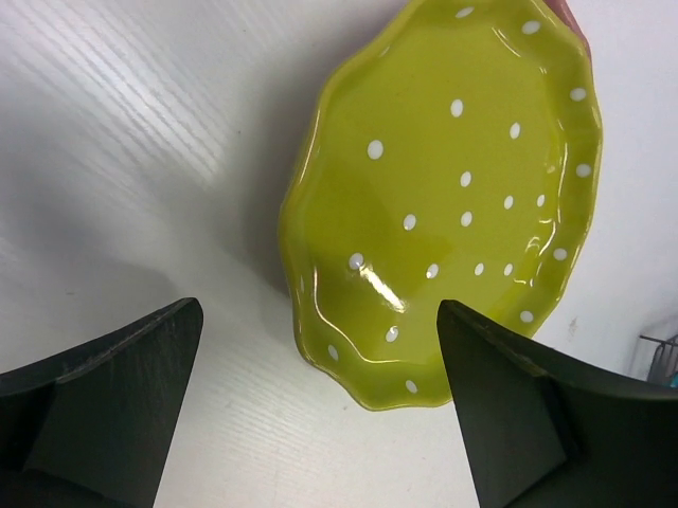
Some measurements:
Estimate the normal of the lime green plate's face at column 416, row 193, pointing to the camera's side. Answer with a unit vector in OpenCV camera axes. (0.53, 0.24, -0.81)
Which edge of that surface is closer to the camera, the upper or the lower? Upper
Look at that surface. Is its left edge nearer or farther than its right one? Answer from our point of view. Nearer
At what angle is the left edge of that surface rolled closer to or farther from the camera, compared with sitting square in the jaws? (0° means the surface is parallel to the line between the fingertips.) 32 degrees closer
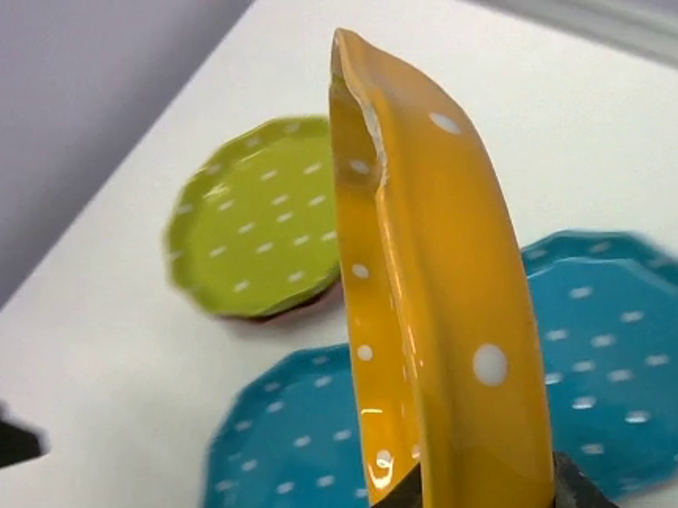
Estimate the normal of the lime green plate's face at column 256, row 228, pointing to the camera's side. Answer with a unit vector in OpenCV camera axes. (-0.45, -0.50, -0.74)
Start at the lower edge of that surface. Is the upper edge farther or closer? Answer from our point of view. Farther
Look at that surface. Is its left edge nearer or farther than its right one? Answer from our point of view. Farther
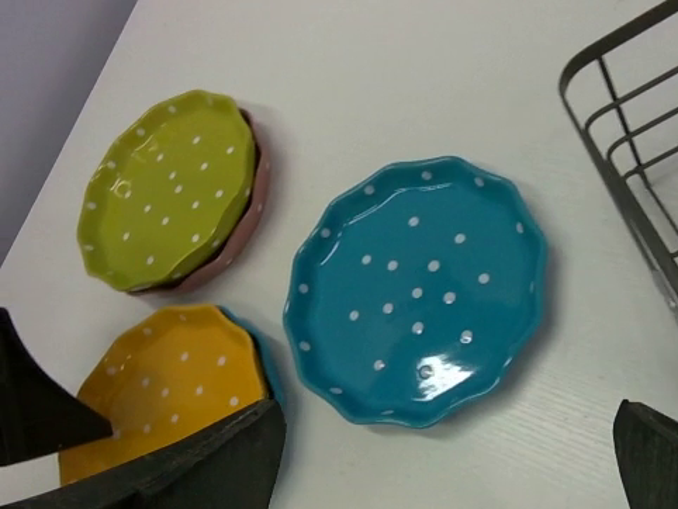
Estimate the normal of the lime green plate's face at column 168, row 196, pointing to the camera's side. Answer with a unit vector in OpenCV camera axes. (-0.52, -0.41, -0.75)
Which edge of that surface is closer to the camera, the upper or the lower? Lower
